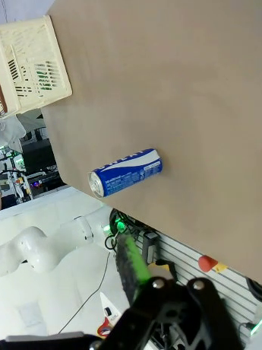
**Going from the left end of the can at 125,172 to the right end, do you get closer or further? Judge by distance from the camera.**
Further.

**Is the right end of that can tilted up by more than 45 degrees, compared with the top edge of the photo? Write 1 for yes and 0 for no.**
0

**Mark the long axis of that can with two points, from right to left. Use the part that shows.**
160,156 and 91,188

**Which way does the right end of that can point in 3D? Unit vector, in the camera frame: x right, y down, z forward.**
[0.80, -0.37, 0.46]

